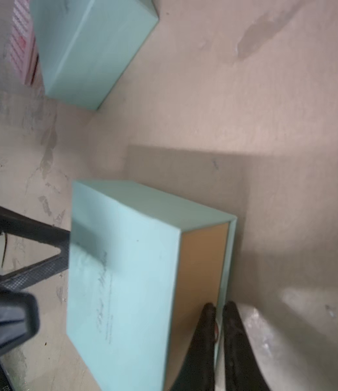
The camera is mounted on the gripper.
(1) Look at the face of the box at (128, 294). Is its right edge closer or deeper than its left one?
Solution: Closer
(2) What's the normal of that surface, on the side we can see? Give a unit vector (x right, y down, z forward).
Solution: x=-0.74, y=0.03, z=-0.67
